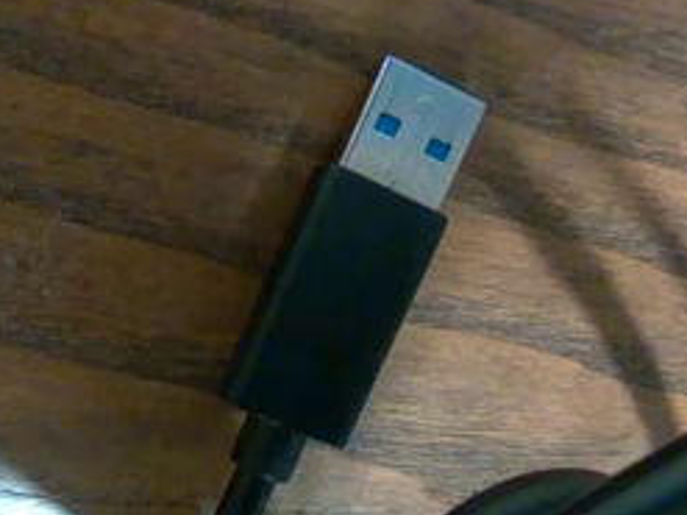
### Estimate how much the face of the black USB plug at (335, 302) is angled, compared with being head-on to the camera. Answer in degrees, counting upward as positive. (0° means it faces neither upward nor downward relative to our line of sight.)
-14

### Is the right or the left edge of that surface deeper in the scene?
Right

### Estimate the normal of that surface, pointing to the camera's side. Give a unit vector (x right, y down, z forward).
x=0.30, y=0.19, z=-0.94

